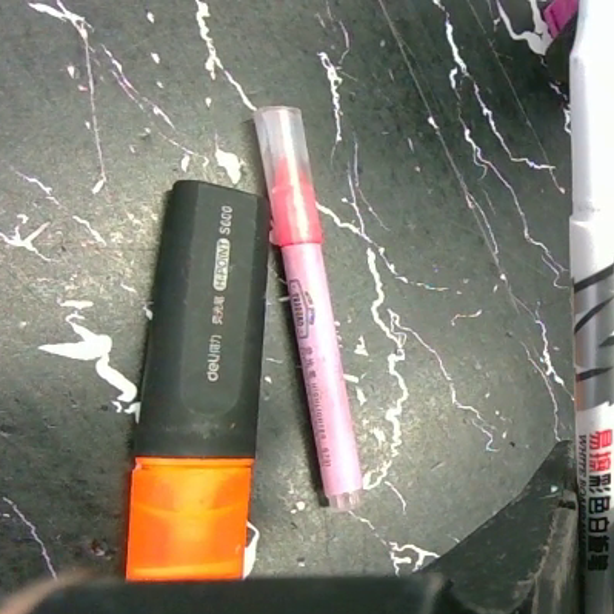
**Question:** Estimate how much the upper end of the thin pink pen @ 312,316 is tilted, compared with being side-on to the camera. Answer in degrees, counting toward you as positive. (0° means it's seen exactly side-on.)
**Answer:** -2

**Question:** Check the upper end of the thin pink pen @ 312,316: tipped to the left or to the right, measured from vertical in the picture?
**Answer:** to the left

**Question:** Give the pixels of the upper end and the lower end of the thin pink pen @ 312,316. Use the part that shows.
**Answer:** 274,107 and 349,509

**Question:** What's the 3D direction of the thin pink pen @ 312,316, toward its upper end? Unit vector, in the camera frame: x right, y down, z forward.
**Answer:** (-0.15, -0.99, 0.05)

